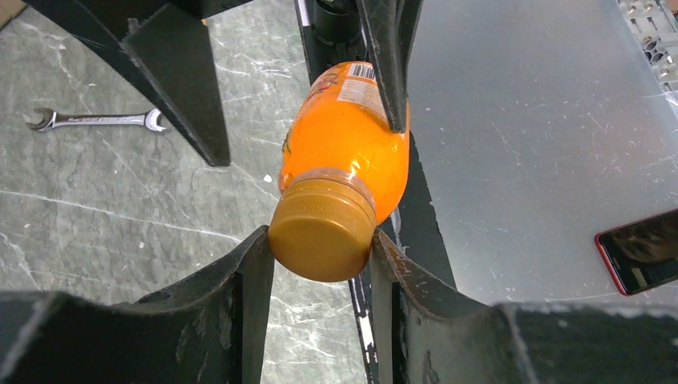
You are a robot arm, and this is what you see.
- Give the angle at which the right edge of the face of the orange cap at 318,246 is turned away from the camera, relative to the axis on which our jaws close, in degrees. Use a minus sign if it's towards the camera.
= -10
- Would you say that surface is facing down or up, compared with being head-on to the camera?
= down
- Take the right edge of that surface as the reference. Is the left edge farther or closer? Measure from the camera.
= farther
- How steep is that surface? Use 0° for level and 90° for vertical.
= 58 degrees
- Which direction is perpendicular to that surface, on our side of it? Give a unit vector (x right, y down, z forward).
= (-0.17, 0.62, -0.77)
